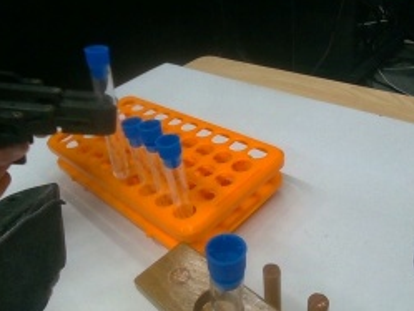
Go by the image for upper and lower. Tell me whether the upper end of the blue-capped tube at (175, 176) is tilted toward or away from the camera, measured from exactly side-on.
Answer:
toward
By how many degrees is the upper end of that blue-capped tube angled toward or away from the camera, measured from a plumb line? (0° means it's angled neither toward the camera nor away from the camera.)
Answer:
toward by 5 degrees
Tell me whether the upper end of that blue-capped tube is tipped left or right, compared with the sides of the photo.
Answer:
left
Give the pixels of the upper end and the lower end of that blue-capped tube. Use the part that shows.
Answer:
(165, 134) and (184, 217)
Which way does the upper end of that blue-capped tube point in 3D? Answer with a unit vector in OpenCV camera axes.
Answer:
x=-0.11, y=-0.77, z=-0.63
